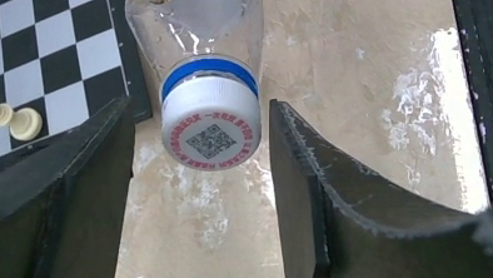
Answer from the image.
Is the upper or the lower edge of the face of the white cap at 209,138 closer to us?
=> upper
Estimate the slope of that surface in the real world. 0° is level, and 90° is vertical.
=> 62°
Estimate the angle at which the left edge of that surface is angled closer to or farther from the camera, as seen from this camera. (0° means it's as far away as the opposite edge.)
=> 0°
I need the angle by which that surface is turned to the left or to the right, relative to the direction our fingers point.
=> right by 1°
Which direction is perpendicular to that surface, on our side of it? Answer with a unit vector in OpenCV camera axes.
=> (0.05, 0.75, -0.67)
